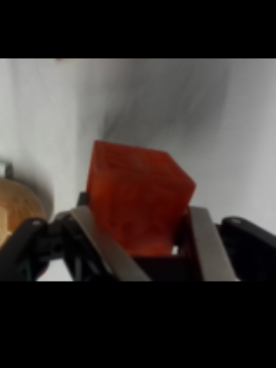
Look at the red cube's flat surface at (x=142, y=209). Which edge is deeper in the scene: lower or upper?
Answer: The lower edge.
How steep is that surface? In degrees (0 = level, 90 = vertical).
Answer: 5°.
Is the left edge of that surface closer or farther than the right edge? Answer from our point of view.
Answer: Closer.
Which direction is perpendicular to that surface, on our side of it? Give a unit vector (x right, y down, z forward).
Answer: [0.18, 0.36, -0.91]
